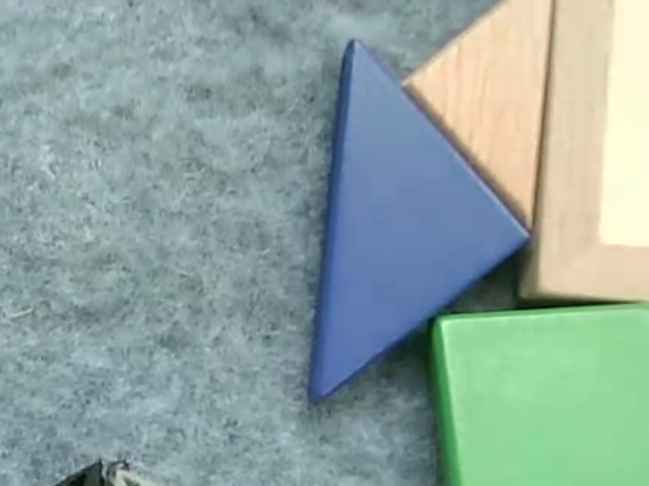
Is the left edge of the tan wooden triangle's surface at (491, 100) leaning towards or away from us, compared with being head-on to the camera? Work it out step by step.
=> Normal (right, down, forward): (0.14, -0.25, -0.96)
Result: Towards
